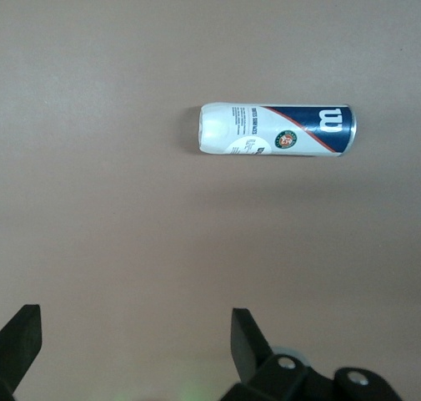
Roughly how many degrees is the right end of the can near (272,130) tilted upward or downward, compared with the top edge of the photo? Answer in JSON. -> {"direction": "down", "degrees": 1}
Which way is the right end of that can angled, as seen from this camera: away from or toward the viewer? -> Away.
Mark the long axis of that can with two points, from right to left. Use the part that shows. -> (355,132) and (199,129)
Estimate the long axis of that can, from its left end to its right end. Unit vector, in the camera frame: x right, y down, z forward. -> (0.99, 0.03, 0.10)
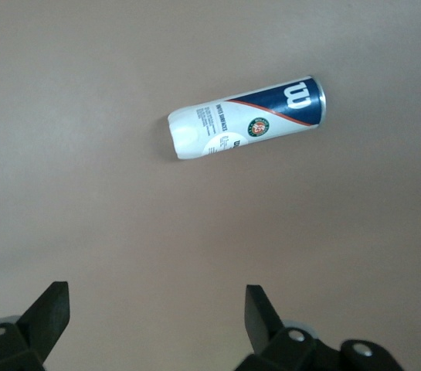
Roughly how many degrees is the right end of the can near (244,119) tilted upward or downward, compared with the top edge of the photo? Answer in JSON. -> {"direction": "up", "degrees": 17}
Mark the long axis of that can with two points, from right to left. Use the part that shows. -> (324,95) and (172,141)
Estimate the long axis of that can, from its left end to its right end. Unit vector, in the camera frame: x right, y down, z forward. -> (0.96, -0.28, 0.03)
